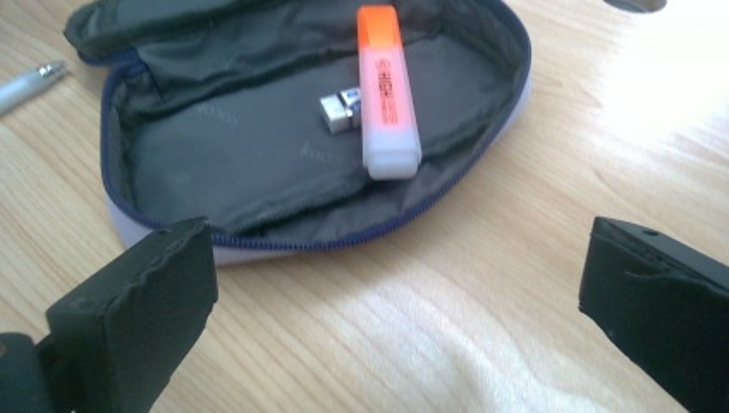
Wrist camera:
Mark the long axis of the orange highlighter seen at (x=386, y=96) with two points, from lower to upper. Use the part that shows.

(x=395, y=179) and (x=375, y=4)

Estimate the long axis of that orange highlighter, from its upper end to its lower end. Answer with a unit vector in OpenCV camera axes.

(0.05, 0.84, -0.55)

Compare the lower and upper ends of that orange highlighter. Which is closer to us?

The lower end

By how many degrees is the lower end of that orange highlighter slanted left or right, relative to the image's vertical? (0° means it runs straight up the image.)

7 degrees right

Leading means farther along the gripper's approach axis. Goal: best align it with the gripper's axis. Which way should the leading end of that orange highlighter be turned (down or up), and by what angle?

Turn it 39 degrees down

